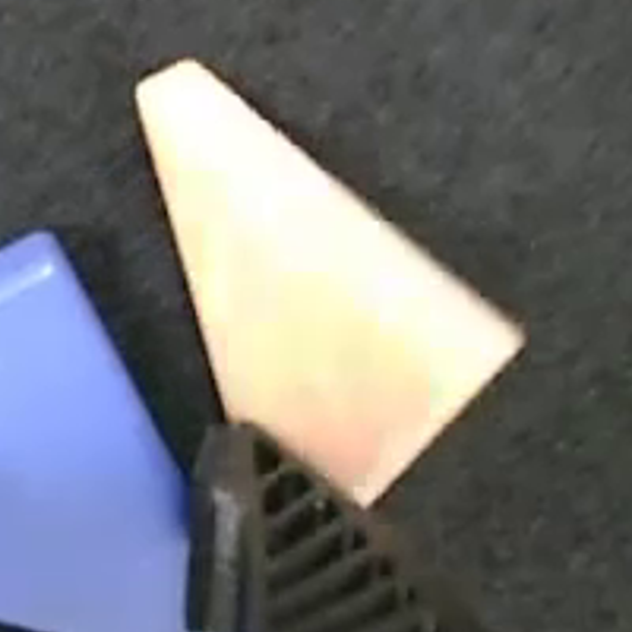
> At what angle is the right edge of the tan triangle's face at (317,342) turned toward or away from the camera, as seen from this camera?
14 deg toward the camera
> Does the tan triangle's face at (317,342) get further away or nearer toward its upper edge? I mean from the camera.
Nearer
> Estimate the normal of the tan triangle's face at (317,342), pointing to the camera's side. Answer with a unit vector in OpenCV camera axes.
[-0.21, 0.48, -0.85]
